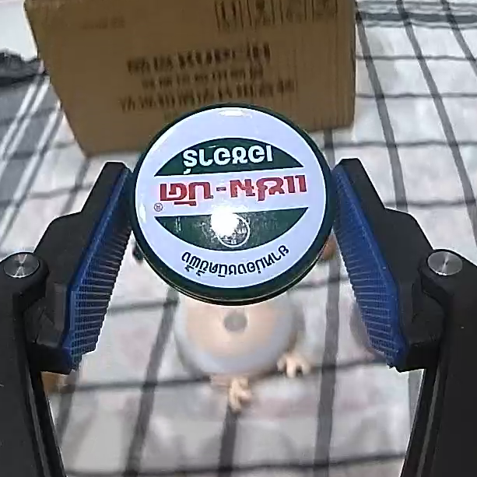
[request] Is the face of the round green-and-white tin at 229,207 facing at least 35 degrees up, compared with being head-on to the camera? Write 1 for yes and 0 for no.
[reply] 0
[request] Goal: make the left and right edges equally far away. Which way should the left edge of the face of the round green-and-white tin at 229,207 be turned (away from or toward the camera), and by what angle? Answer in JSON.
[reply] {"turn": "none", "degrees": 0}
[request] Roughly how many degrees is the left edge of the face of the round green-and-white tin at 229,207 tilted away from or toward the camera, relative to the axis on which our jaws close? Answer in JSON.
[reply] {"direction": "none", "degrees": 0}
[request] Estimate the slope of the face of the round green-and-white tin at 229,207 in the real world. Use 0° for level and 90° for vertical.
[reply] 23 degrees.
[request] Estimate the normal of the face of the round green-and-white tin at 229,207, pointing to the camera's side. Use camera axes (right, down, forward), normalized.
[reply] [0.01, -0.19, -0.98]
